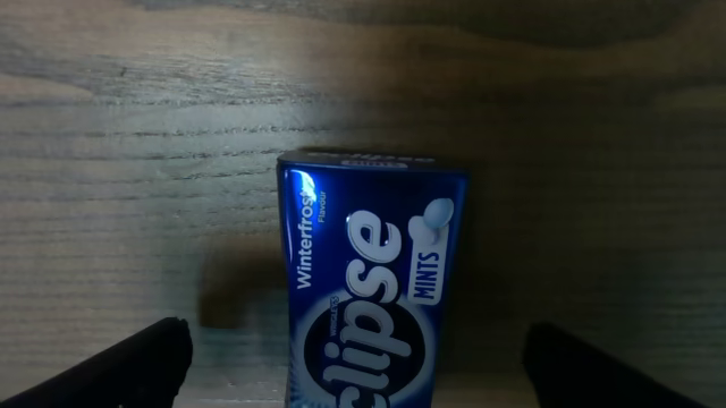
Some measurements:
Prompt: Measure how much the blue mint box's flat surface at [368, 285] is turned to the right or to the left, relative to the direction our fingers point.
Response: to the right by 2°

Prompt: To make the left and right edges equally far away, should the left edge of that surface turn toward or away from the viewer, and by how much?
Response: turn it away from the viewer by 2°

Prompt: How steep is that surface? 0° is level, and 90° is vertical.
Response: 1°

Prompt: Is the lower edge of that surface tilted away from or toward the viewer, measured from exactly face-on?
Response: away from the viewer

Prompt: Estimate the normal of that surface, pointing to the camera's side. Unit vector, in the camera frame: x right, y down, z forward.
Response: [0.02, 0.25, -0.97]

